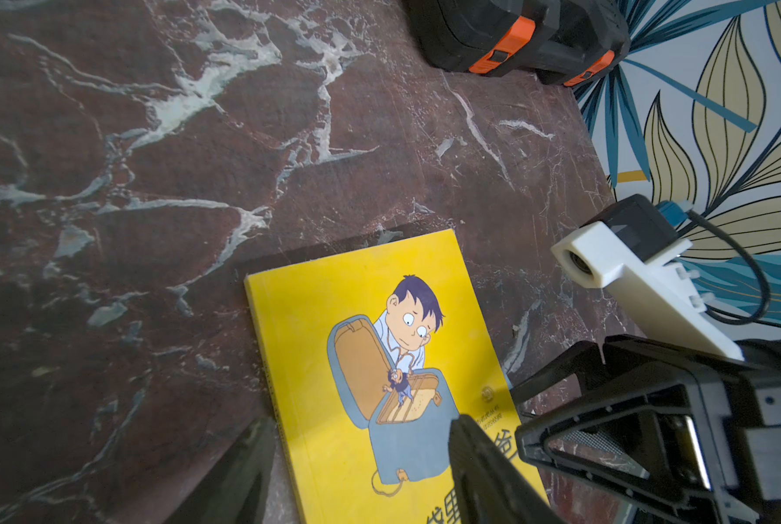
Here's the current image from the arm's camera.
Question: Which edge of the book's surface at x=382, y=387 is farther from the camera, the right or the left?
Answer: right

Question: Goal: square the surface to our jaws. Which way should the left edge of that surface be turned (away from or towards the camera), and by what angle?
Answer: turn it 28 degrees away from the camera

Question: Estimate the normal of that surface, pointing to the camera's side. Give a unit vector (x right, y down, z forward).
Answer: [0.55, -0.22, -0.81]

